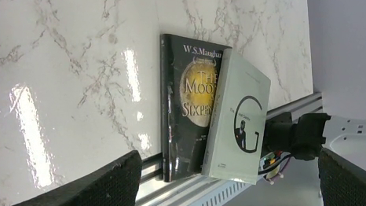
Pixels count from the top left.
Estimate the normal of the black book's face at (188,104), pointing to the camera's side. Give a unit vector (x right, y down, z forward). (0.65, 0.00, -0.76)
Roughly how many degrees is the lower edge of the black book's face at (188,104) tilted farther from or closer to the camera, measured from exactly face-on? 0°
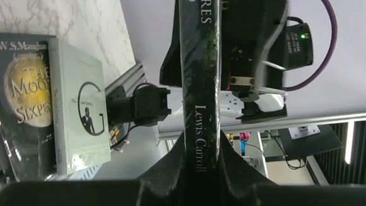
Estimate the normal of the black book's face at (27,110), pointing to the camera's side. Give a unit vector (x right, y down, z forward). (0.96, -0.11, -0.24)
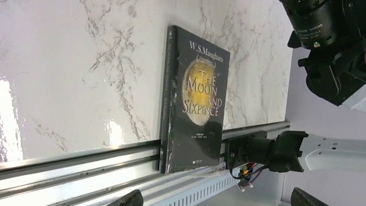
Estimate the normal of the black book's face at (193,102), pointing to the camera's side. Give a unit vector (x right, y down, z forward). (0.74, 0.04, -0.67)
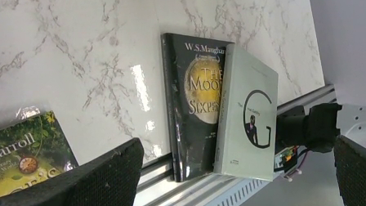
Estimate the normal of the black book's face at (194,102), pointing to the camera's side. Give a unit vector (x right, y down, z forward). (0.61, -0.09, -0.79)
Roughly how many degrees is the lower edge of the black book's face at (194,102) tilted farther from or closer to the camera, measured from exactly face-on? 6° closer to the camera
